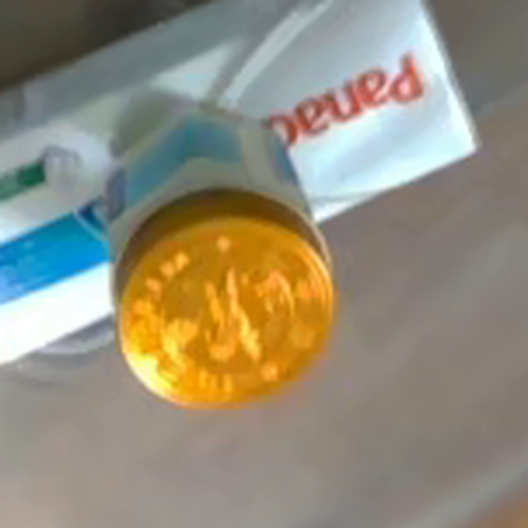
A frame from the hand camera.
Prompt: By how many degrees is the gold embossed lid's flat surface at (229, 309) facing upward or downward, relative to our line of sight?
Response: Downward by 27 deg.

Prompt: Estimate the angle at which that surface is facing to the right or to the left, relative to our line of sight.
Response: To the right by 4 deg.

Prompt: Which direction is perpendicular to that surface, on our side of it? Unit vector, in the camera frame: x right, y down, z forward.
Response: [0.09, 0.42, -0.90]

